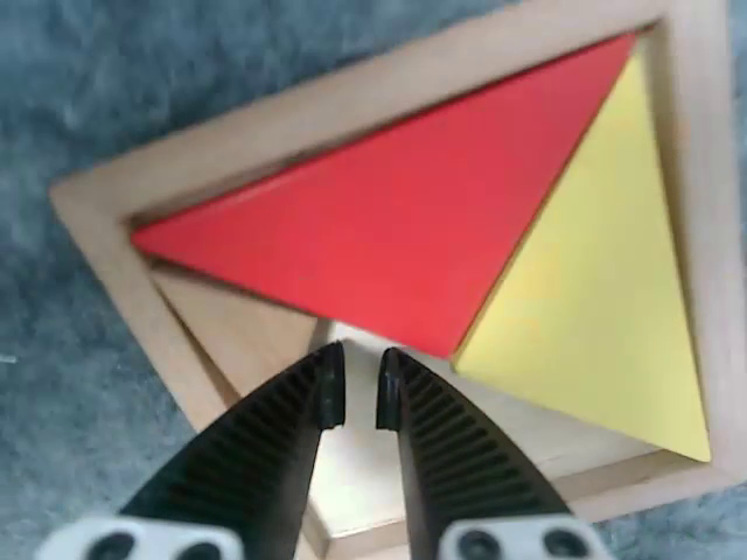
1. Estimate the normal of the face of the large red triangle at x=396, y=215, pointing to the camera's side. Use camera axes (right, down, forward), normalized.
[-0.01, 0.39, -0.92]
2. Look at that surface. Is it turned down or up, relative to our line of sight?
Down.
